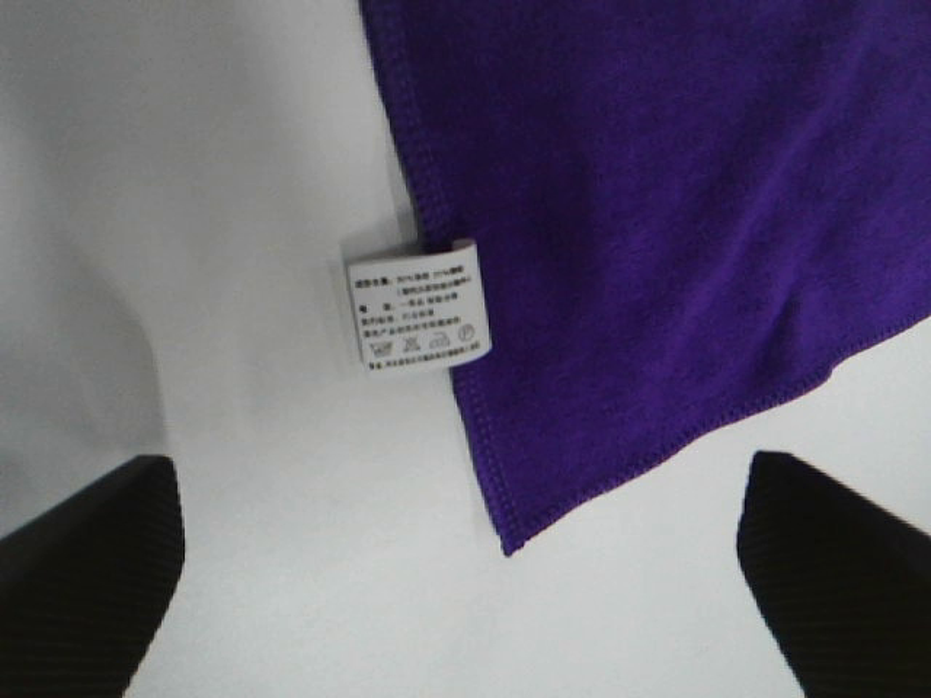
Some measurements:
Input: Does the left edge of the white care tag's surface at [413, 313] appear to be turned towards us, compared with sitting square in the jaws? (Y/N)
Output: Y
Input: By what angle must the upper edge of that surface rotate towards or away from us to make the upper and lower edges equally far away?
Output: turn it 20 degrees away from us
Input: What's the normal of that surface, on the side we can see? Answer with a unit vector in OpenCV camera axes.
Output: (0.19, 0.39, -0.90)
